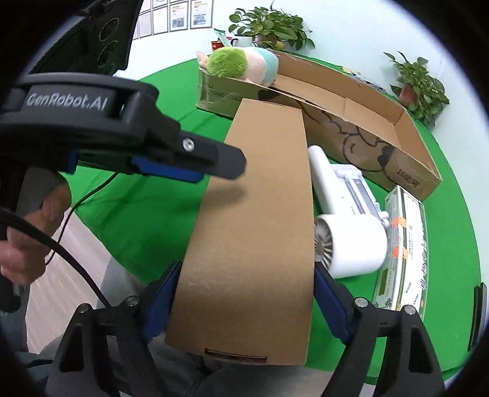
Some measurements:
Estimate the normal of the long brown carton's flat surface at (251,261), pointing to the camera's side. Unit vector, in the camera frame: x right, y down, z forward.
x=0.04, y=-0.61, z=-0.79

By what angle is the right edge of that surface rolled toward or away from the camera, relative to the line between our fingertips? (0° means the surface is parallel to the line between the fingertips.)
Away from the camera by 3 deg.

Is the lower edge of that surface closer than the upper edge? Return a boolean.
True

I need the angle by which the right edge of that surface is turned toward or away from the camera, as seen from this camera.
Away from the camera by 4 deg.

